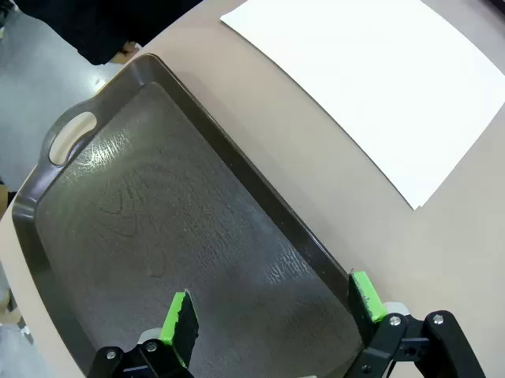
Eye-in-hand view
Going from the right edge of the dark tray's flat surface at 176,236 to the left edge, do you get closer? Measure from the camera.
no
